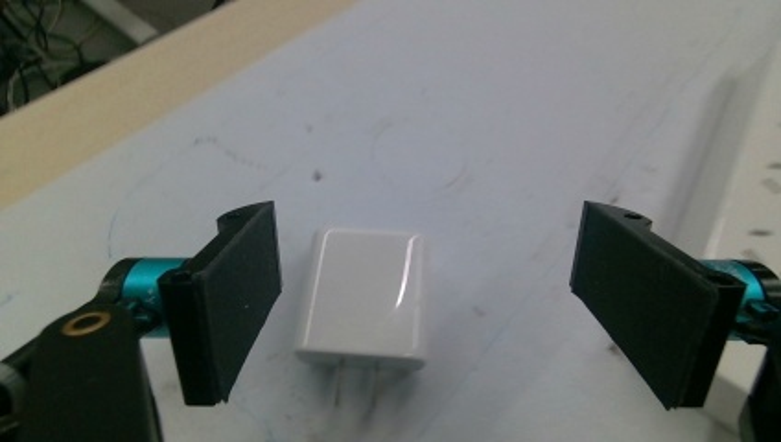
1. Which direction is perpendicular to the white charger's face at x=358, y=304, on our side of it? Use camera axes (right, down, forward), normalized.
[0.04, -0.50, -0.86]
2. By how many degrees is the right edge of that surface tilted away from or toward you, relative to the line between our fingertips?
Away by 2 deg
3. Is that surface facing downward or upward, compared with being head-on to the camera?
Up
